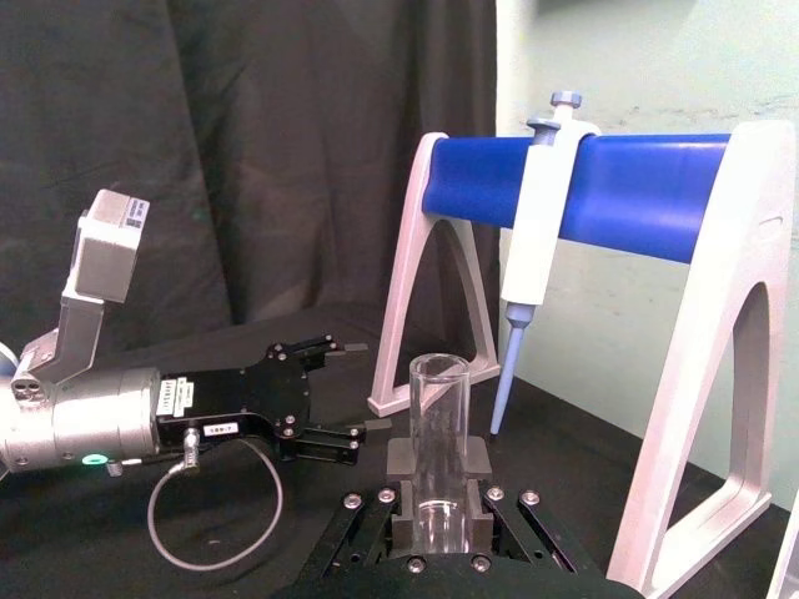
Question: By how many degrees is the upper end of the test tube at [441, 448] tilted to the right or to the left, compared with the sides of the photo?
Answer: right by 1°

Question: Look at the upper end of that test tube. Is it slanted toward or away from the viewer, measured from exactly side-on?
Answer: toward

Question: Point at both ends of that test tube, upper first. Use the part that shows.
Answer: [442, 353] and [439, 553]

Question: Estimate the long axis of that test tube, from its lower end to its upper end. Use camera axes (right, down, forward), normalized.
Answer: [0.00, -0.98, -0.21]

